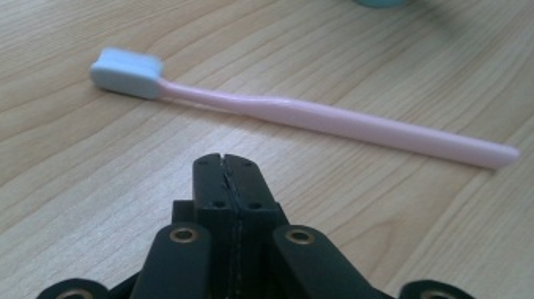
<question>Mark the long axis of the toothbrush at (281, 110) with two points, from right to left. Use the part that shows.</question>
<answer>(515, 162) and (90, 69)</answer>
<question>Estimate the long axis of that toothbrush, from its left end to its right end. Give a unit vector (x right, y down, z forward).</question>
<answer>[0.94, 0.20, 0.29]</answer>
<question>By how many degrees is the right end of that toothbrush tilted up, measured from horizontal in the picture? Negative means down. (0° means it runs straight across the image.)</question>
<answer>-12</answer>
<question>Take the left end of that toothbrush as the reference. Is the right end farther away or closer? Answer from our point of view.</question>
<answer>farther away</answer>
